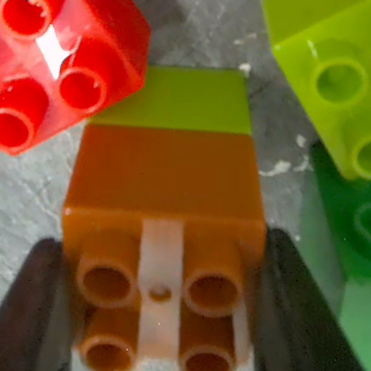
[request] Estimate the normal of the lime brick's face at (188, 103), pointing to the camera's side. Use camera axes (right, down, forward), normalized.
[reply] [0.05, -0.69, -0.72]
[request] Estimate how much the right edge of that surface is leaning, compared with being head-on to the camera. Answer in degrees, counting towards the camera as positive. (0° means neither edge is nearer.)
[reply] -5
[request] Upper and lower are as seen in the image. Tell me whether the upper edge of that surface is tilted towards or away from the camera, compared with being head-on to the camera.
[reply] away
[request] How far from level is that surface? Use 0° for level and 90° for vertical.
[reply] 88°
